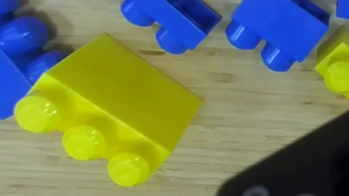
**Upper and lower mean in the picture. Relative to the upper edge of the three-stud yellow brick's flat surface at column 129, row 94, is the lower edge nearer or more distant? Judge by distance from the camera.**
Nearer.

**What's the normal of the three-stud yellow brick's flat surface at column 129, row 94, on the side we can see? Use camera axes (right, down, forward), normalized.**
[0.50, -0.66, -0.56]

